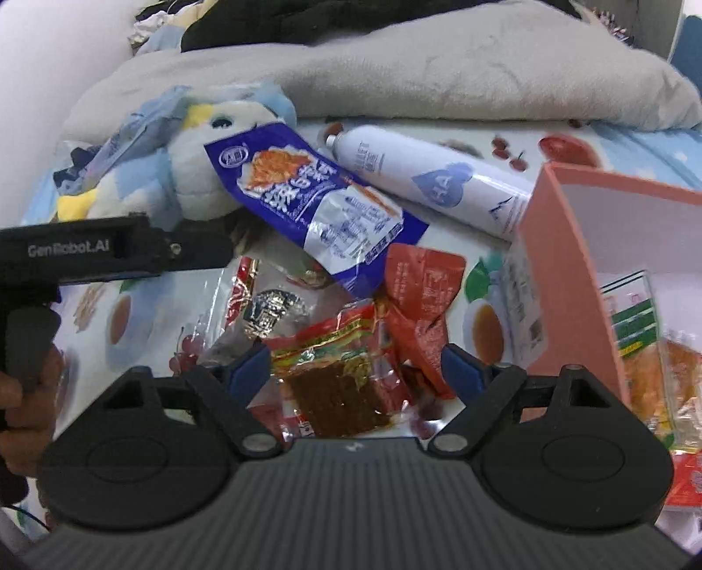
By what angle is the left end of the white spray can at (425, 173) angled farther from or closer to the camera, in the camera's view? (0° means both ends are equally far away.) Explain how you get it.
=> Ends: left (325, 139); right (522, 215)
Axis, right to left (right, down, forward): (-0.83, -0.45, 0.32)
Result: 17 degrees farther
